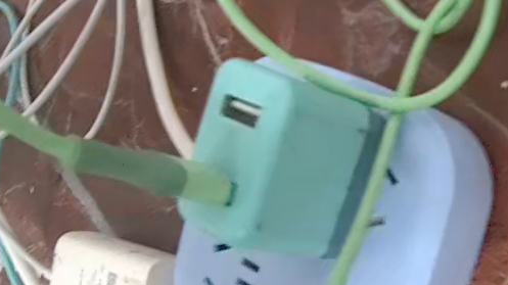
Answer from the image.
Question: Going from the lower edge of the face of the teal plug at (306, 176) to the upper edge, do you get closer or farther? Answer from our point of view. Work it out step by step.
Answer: Normal (right, down, forward): [0.66, 0.28, -0.70]
Result: Closer.

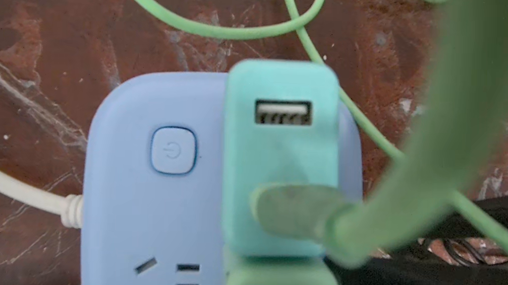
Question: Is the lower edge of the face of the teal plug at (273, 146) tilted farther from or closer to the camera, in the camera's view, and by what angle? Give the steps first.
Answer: Normal (right, down, forward): [0.05, -0.04, -1.00]
Result: 2° closer.

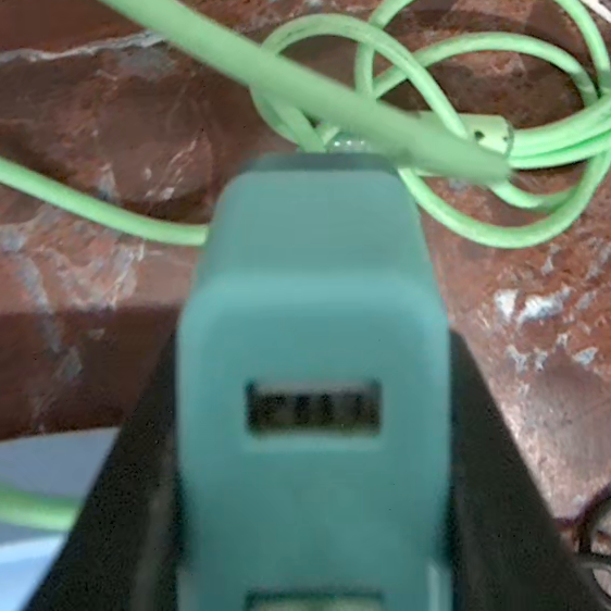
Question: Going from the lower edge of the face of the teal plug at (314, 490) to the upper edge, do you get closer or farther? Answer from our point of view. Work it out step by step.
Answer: Normal (right, down, forward): [-0.03, 0.46, -0.89]
Result: Closer.

